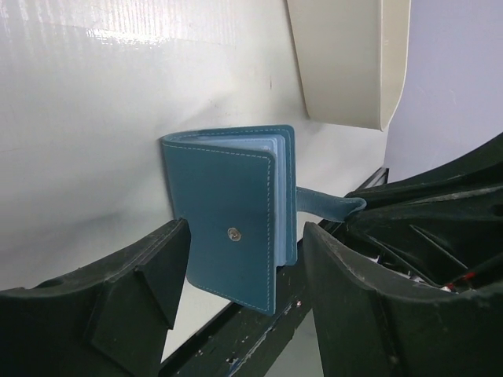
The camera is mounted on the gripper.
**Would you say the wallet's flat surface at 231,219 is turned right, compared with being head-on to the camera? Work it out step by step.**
Normal (right, down, forward): (-0.45, 0.29, -0.84)
Result: nope

